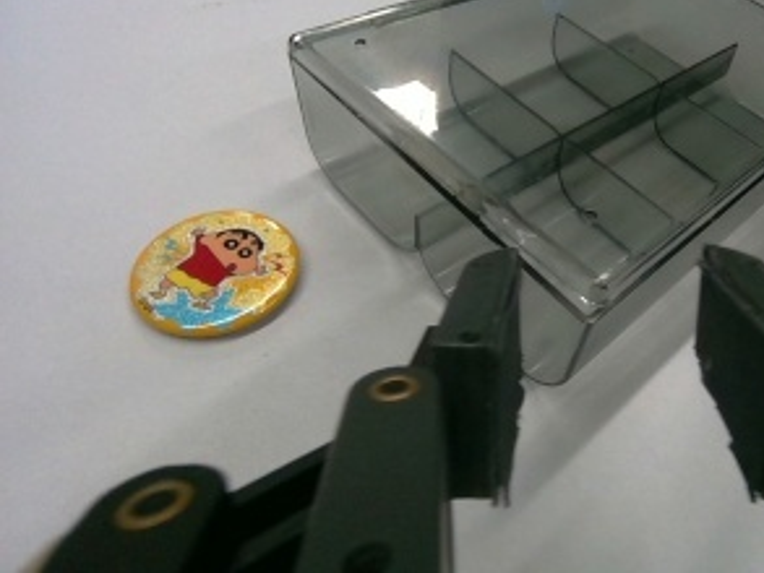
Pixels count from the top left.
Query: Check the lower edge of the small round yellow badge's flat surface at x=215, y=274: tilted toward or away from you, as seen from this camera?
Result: Toward.
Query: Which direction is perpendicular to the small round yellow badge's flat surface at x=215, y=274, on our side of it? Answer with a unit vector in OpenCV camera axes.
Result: (-0.06, -0.55, -0.83)
